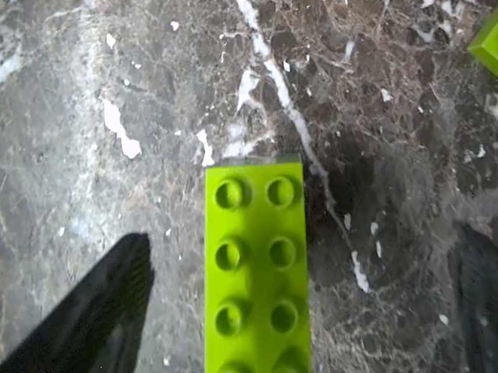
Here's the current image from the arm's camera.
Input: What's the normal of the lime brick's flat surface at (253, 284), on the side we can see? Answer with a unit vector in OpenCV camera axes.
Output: [-0.10, 0.18, -0.98]
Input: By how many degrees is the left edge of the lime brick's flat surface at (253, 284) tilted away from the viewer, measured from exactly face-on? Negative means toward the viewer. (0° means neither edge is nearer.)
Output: 5
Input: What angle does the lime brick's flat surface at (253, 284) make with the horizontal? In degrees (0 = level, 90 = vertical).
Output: 1°.
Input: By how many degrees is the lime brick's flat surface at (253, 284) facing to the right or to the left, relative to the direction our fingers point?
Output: 1° to the right.
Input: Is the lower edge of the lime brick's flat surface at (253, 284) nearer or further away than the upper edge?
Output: Further away.
